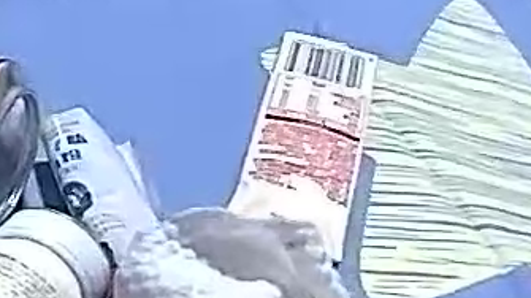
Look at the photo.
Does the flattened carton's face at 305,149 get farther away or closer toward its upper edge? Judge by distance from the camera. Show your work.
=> Normal (right, down, forward): x=0.23, y=-0.78, z=-0.58
Result: Farther away
